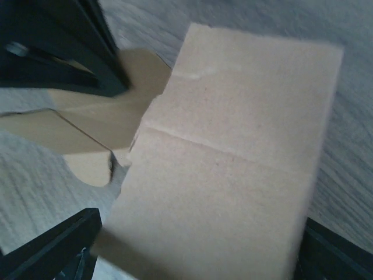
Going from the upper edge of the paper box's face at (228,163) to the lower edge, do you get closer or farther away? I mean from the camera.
Closer
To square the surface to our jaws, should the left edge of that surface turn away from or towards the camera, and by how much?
Turn it towards the camera by 9 degrees
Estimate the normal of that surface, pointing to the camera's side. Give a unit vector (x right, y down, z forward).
[-0.17, -0.25, -0.95]
